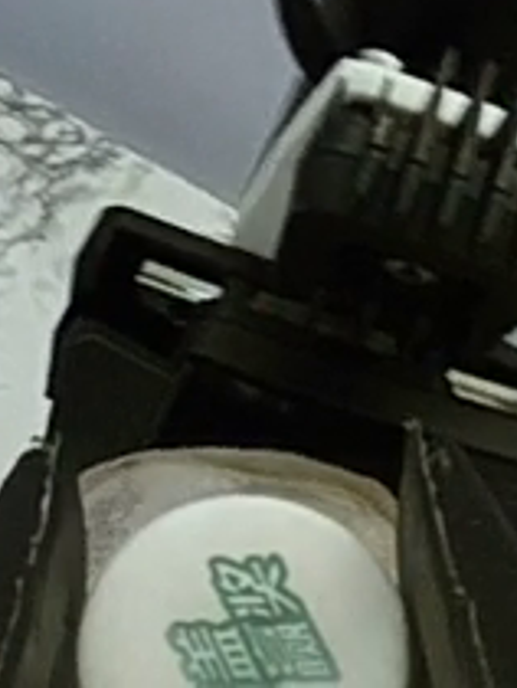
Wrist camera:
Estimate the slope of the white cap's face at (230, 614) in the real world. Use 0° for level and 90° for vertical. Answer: 26°
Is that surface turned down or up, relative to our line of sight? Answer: up
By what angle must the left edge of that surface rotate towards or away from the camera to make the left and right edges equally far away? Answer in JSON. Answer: {"turn": "away", "degrees": 6}
